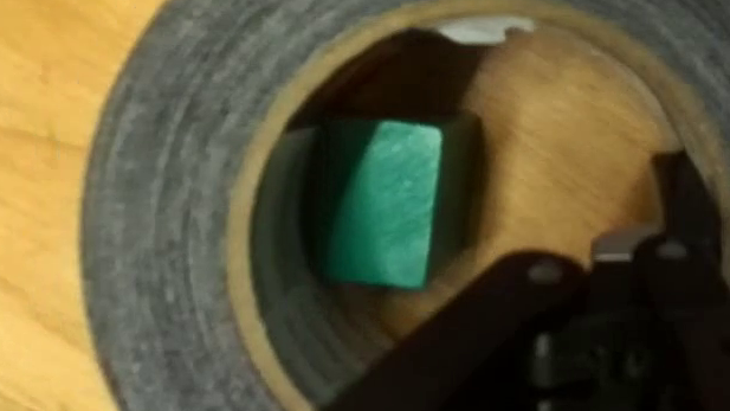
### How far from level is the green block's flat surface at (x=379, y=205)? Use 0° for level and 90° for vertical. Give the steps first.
Normal (right, down, forward): x=-0.30, y=0.15, z=-0.94
Up: x=-0.37, y=0.18, z=-0.91
Result: 4°.

